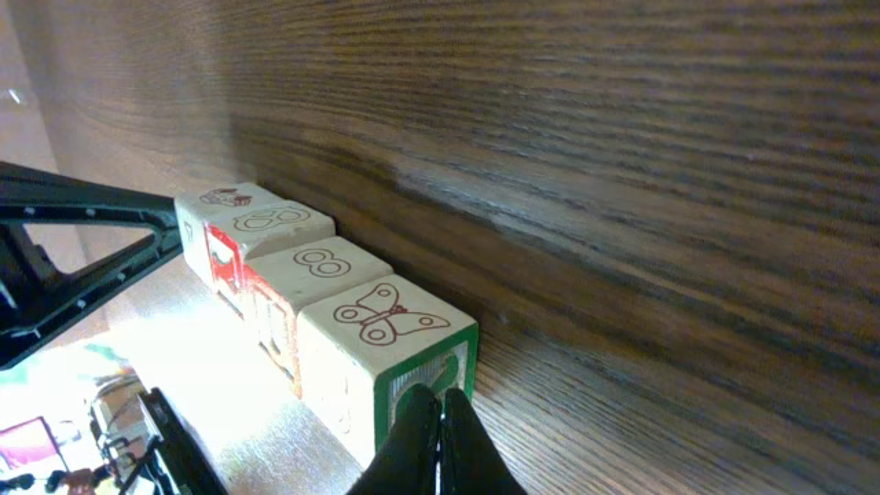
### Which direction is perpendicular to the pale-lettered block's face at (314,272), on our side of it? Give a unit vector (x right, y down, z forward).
[0.07, -0.91, -0.41]

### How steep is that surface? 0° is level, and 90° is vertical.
90°

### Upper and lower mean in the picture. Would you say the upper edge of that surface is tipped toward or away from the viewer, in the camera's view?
Away

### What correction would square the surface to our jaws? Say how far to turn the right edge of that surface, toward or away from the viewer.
Turn it 4° toward the viewer

